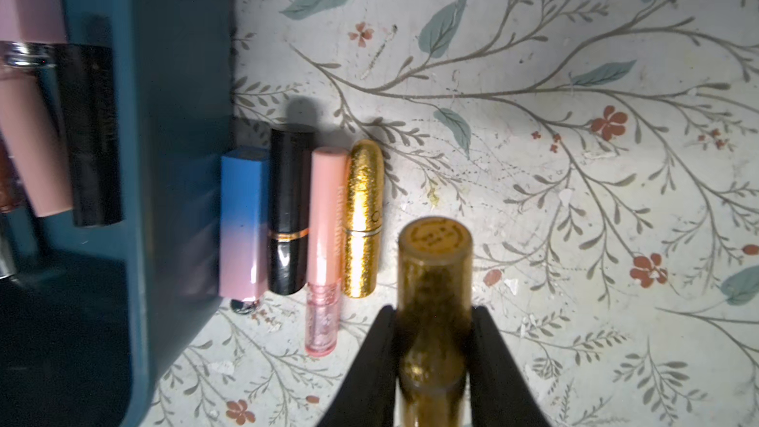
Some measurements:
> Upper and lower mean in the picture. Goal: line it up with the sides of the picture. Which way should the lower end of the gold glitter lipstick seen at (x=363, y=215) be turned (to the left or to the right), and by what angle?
turn it 3 degrees right
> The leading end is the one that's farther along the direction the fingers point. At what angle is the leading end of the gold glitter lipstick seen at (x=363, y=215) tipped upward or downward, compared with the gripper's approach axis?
74 degrees up
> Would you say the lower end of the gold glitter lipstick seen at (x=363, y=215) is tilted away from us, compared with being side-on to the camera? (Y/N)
Y
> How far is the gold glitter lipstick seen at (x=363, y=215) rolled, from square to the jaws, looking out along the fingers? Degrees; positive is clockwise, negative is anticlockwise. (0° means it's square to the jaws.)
5
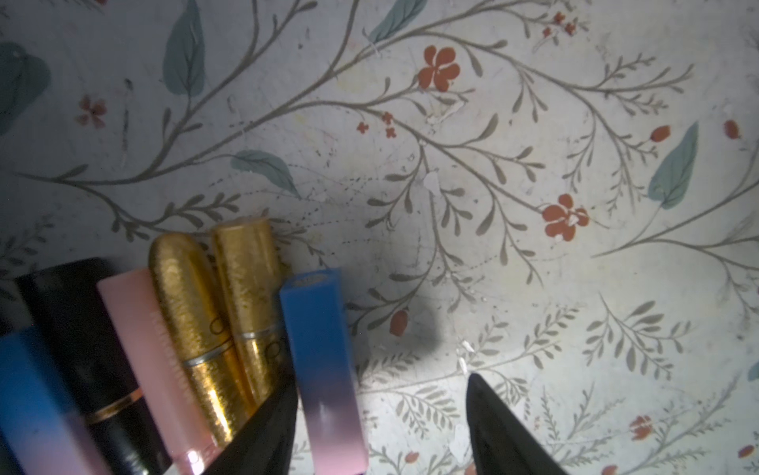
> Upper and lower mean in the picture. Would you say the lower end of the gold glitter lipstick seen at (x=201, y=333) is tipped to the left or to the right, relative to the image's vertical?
right
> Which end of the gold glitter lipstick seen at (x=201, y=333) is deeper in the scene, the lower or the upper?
lower
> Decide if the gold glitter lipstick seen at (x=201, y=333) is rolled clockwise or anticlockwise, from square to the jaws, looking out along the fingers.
anticlockwise
